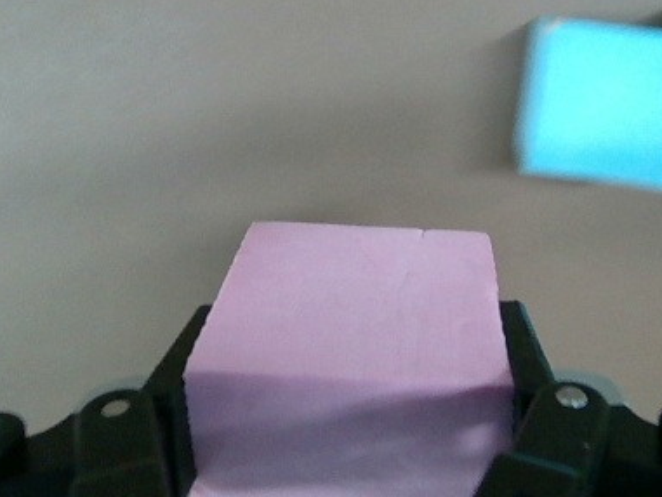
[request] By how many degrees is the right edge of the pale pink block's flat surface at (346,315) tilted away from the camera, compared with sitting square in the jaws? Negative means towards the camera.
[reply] 2
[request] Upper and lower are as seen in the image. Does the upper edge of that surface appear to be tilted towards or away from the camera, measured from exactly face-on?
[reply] away
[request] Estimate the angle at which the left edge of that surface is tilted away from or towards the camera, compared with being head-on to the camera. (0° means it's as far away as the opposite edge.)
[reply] 1° away
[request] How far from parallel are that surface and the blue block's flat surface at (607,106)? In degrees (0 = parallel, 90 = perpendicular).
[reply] 80°
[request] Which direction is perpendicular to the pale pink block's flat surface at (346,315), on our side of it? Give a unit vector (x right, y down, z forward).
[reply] x=-0.02, y=-0.88, z=-0.48
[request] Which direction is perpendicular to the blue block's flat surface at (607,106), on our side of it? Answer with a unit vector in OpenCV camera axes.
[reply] x=-0.22, y=0.31, z=-0.93
